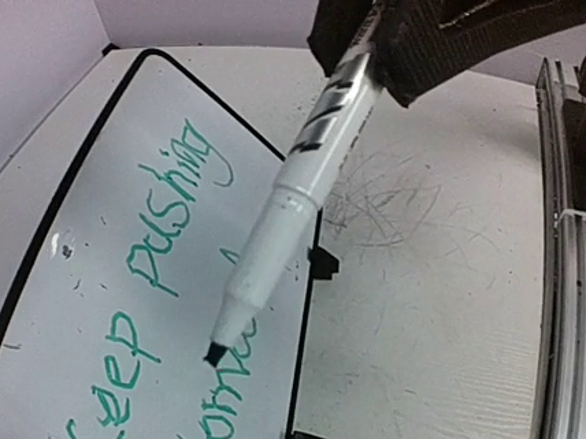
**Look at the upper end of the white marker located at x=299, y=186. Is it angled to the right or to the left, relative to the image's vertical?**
right

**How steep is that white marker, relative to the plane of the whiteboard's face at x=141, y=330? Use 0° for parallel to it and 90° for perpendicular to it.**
33°

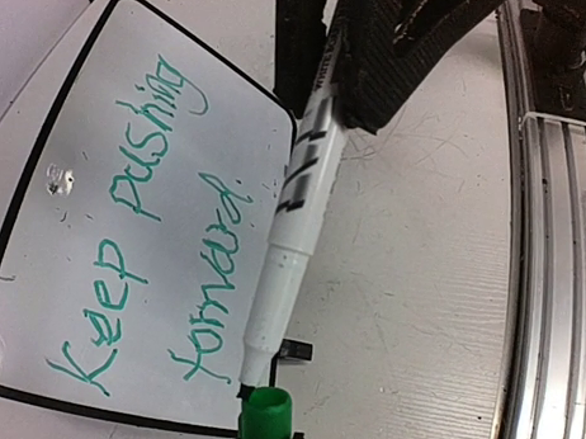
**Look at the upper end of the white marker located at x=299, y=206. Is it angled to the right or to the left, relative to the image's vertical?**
right

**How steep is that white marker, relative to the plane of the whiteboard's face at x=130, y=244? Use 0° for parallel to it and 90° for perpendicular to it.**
27°

